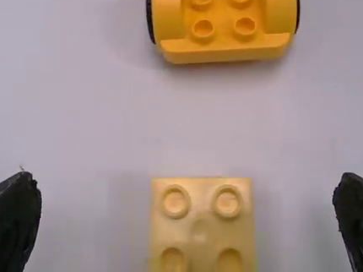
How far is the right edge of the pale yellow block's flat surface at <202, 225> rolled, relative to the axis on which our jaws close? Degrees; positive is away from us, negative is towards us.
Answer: -3
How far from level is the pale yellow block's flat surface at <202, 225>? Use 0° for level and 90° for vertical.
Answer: 2 deg
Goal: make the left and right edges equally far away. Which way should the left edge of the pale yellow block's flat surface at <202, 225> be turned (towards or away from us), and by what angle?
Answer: turn it 1 deg towards us
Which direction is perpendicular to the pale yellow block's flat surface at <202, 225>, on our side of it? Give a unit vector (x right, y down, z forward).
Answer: (-0.07, -0.31, -0.95)
